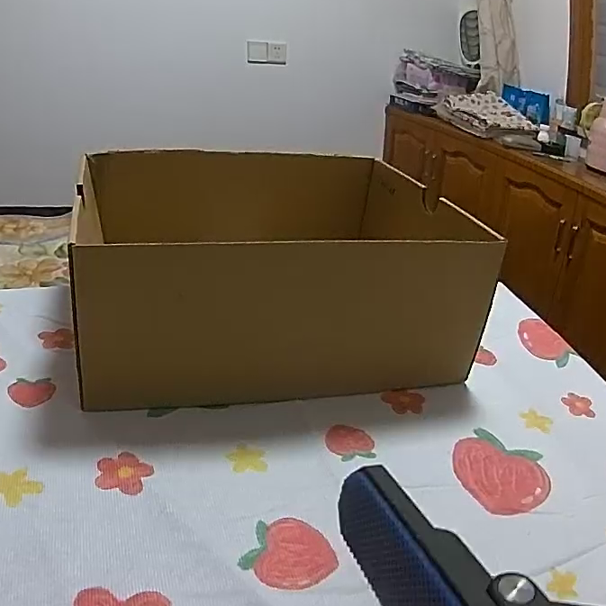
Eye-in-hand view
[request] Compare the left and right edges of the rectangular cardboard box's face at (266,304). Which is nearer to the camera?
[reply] left
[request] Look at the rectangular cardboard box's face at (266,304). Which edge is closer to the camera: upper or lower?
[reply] upper
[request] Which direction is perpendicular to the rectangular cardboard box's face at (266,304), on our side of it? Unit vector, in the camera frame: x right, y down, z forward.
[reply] (0.32, 0.50, -0.80)
